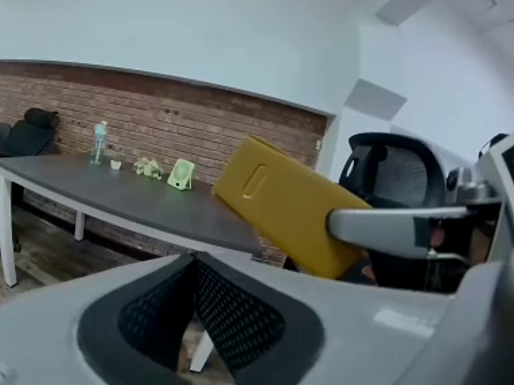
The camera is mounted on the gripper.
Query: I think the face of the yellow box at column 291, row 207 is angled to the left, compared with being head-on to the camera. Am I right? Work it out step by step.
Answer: Normal (right, down, forward): (-0.31, -0.04, -0.95)
Result: Yep.
